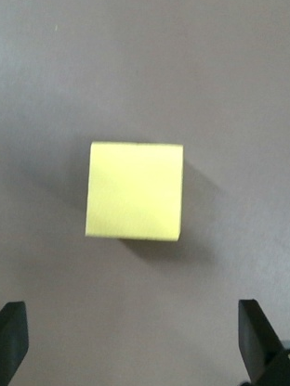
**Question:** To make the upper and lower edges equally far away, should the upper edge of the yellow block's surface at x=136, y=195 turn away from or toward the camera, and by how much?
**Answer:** turn it 2 degrees toward the camera

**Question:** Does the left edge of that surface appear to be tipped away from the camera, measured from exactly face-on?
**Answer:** yes

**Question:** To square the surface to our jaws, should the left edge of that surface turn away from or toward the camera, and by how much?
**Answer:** turn it 5 degrees toward the camera

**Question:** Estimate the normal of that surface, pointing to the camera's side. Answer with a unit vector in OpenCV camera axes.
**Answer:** x=-0.12, y=-0.04, z=-0.99

